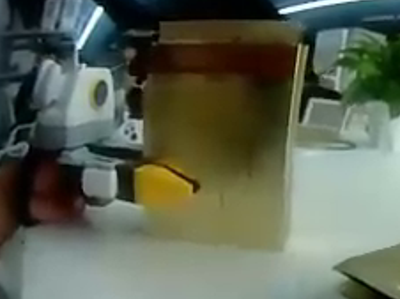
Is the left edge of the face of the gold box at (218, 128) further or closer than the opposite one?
further

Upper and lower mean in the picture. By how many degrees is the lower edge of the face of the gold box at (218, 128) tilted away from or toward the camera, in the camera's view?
away by 5°

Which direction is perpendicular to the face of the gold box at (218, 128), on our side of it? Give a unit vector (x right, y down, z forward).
(-0.41, 0.14, -0.90)

